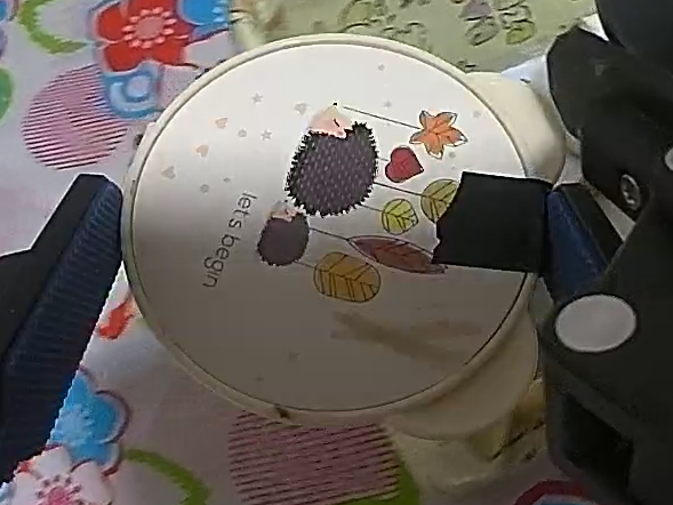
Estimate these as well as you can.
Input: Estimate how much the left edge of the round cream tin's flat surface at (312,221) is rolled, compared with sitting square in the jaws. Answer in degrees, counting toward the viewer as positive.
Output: -2
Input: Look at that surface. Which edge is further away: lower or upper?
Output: Upper
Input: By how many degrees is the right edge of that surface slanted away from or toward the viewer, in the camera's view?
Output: 3° toward
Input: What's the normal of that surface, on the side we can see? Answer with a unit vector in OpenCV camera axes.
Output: x=-0.01, y=-0.25, z=-0.97
